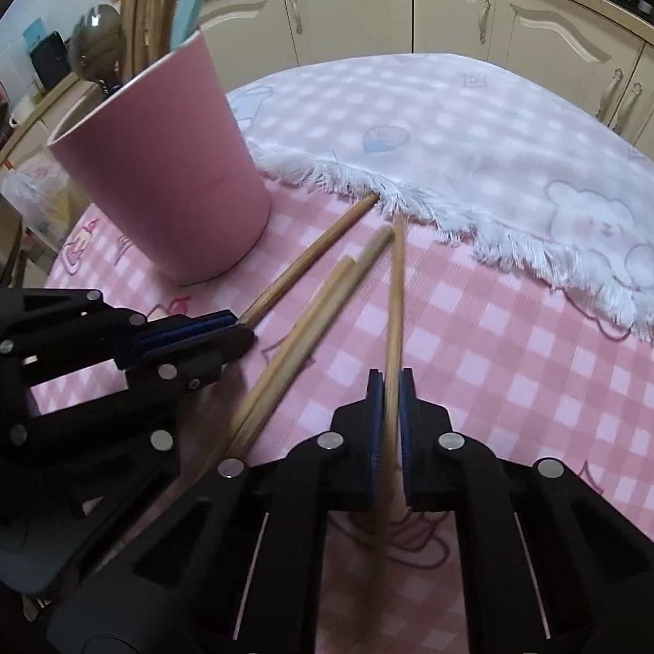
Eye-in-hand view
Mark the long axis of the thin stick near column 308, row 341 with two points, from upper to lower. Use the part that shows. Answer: column 390, row 228 and column 231, row 457
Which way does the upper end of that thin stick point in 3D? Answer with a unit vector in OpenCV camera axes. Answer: x=0.56, y=-0.80, z=0.18
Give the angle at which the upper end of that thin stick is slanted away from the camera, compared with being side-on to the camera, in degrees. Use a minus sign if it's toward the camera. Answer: 8
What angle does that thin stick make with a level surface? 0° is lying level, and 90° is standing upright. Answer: 3°
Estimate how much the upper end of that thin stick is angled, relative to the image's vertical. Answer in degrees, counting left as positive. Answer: -35
